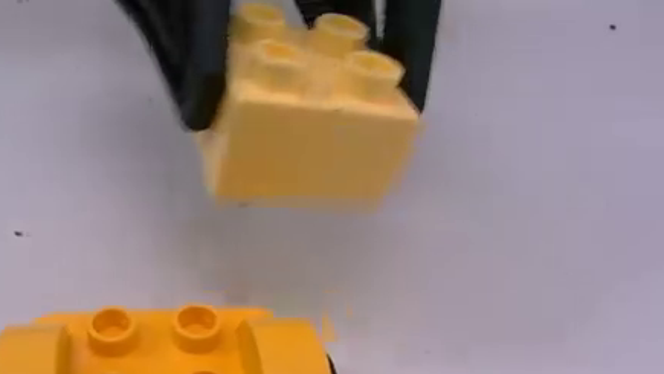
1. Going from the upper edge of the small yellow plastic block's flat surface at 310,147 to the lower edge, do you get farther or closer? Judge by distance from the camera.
farther
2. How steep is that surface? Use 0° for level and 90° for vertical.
86°
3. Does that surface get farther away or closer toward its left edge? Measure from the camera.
closer
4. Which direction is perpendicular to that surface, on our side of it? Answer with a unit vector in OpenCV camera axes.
(0.29, 0.51, -0.81)
